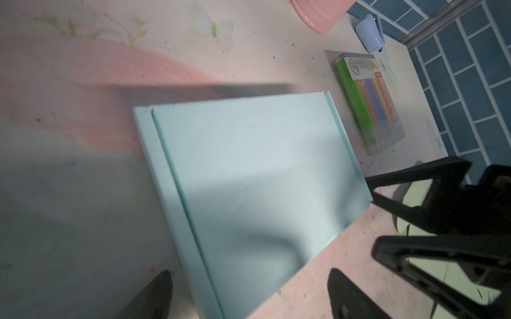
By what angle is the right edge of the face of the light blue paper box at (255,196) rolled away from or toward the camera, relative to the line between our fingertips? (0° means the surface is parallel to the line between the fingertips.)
Away by 28°.
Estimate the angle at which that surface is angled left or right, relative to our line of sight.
Right by 31°.
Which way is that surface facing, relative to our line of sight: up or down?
Up.
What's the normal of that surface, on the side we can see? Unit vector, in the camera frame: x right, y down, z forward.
x=0.51, y=-0.31, z=-0.80
